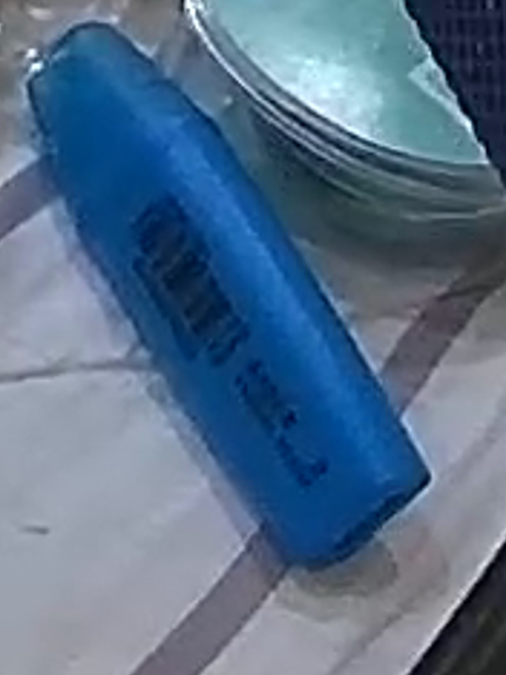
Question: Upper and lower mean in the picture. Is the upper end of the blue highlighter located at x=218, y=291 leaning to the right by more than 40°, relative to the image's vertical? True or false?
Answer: False

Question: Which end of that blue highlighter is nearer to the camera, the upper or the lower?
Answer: Lower

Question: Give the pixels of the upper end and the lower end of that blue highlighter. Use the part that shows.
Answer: x=61, y=36 and x=372, y=540

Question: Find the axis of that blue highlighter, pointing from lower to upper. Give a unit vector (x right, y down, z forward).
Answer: x=-0.47, y=-0.77, z=0.42

